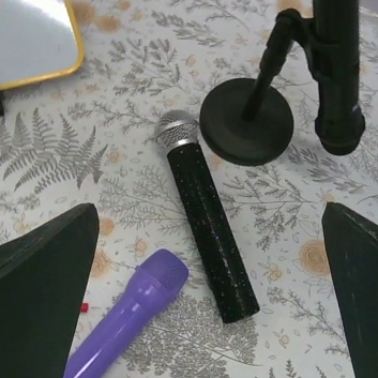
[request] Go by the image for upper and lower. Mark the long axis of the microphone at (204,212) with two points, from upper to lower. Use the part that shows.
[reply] (169,111) and (241,319)
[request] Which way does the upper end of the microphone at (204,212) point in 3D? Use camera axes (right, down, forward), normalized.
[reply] [-0.31, -0.90, 0.29]
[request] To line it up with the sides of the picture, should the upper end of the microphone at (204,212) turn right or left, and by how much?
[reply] turn it right by 19°
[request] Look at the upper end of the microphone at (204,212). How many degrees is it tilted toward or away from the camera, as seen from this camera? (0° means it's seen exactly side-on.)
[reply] away from the camera by 14°
